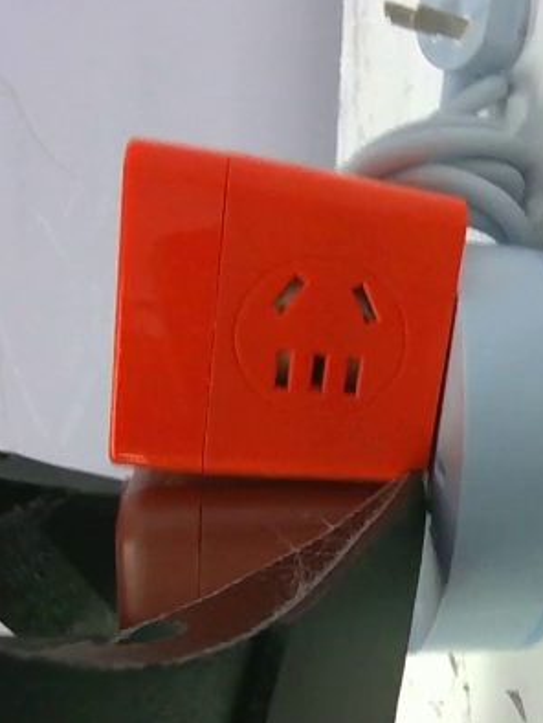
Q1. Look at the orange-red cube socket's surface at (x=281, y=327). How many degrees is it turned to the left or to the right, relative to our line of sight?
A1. 0°.

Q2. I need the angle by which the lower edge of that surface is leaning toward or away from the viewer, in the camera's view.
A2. 6° away from the viewer.

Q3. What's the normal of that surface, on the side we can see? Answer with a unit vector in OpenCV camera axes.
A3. (-0.02, 0.14, -0.99)

